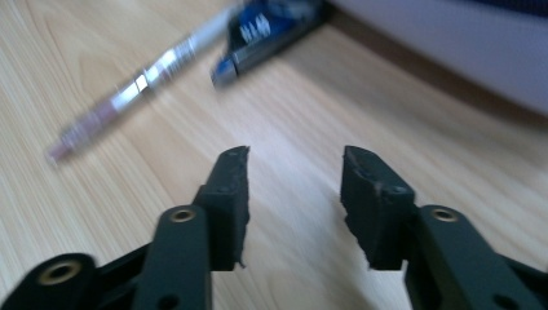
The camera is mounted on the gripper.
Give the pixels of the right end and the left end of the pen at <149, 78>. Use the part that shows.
<241, 7> and <46, 159>
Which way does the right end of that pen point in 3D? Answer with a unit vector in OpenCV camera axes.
x=0.62, y=-0.70, z=0.36
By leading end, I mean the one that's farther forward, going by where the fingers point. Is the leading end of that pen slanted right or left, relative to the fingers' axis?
Right
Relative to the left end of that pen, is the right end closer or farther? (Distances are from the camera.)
Farther
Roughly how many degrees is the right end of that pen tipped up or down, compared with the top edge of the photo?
38° up
